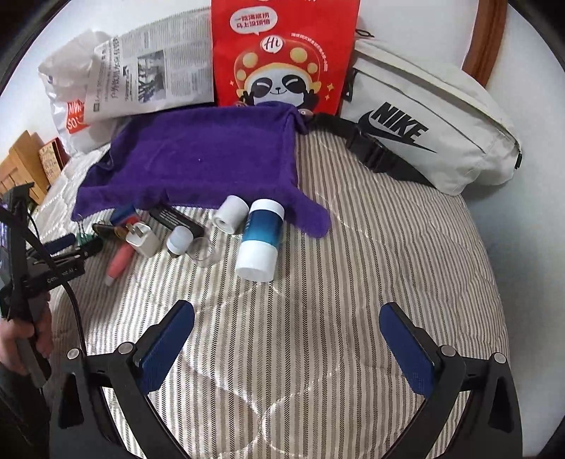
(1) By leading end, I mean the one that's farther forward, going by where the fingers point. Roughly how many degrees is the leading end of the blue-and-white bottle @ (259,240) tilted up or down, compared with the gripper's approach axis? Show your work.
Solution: Ends: upper (270,199); lower (250,281)
Axis, lower to upper (right, down, forward): x=0.16, y=-0.84, z=0.52
Fingers: x=0.02, y=-0.21, z=0.98
Result: 46 degrees up
